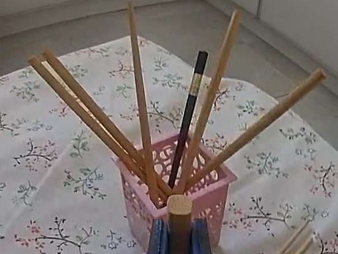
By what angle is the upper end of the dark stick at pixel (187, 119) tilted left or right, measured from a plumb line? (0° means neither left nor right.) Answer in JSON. {"direction": "right", "degrees": 11}
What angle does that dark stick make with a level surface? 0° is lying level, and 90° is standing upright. 54°
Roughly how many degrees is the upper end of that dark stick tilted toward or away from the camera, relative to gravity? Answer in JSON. {"direction": "away", "degrees": 36}
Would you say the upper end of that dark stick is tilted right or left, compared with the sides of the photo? Right
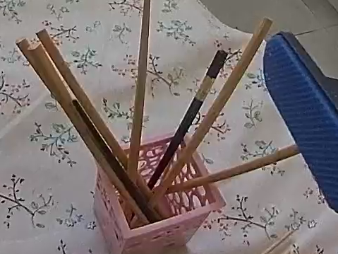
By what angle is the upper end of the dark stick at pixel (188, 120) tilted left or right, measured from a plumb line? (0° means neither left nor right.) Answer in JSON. {"direction": "right", "degrees": 5}
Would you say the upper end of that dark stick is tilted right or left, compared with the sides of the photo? Right
